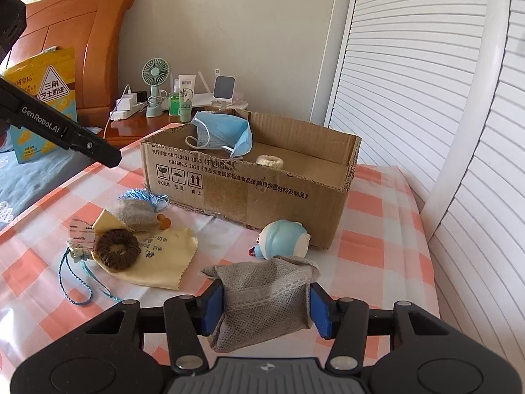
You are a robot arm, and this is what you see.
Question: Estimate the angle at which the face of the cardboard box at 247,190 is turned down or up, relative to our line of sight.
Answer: Down by 29°.

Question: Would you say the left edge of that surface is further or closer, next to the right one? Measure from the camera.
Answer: Further.

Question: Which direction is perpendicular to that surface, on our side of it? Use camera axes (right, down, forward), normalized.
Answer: x=-0.36, y=0.45, z=-0.82

